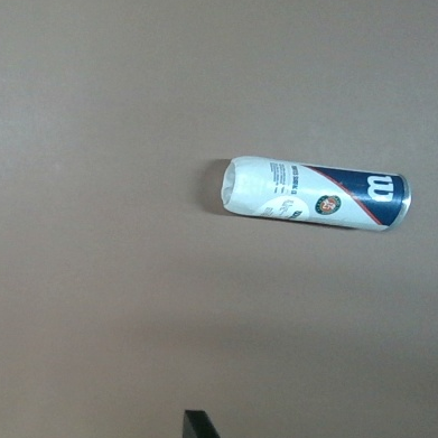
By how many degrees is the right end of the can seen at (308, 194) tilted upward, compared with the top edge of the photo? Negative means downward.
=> -8
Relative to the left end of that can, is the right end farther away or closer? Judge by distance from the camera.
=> farther away
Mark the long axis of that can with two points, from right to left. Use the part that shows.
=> (408, 208) and (222, 182)
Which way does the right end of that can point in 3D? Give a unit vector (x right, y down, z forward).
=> (0.96, 0.15, 0.22)
